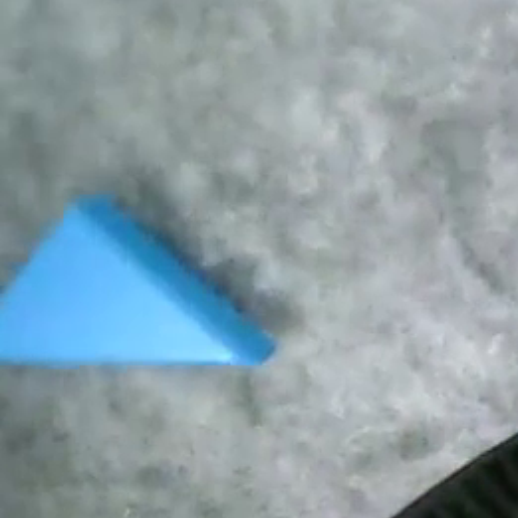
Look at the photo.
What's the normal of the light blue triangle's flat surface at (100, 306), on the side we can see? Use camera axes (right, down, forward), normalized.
[-0.43, 0.25, -0.87]

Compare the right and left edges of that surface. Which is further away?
left

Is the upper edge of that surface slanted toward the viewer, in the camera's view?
yes

